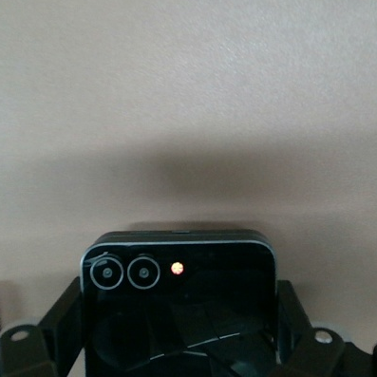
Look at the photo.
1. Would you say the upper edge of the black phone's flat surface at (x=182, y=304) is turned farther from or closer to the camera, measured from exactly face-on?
Closer.
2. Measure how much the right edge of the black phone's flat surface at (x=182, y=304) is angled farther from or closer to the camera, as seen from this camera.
5 degrees closer.
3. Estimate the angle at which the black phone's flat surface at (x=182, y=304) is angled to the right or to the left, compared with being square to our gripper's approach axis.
1 degree left.
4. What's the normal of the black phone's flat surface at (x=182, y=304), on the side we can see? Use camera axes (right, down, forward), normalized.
x=-0.06, y=0.09, z=-0.99
